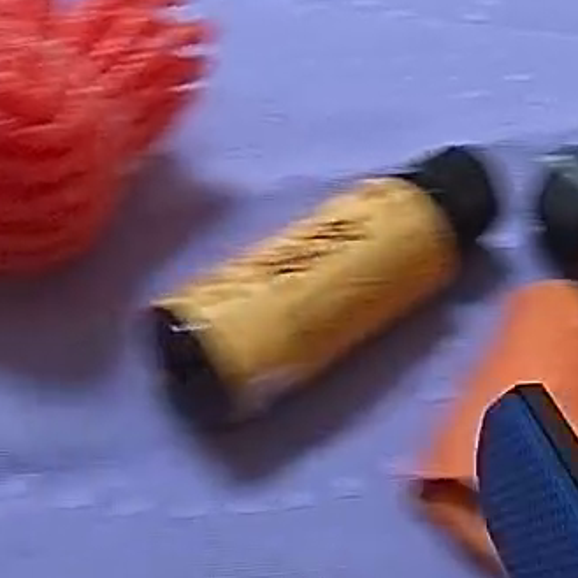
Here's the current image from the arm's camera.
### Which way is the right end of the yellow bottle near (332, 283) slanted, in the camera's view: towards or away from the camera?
away from the camera

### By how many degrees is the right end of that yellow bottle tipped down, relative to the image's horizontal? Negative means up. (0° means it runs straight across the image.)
-33

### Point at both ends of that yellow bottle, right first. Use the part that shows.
(494, 175) and (167, 386)

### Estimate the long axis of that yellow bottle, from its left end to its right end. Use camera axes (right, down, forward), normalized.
(0.74, -0.46, 0.49)

